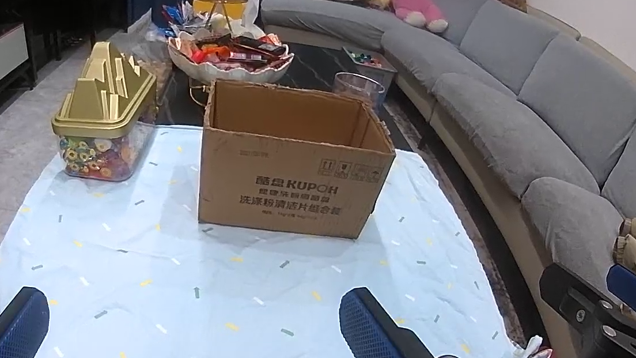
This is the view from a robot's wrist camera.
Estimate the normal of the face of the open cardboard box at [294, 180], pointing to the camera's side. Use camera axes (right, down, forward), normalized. [0.12, 0.63, -0.77]
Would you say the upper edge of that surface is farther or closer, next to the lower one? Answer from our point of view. Closer.
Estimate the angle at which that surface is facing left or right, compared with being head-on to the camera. Right by 5°.
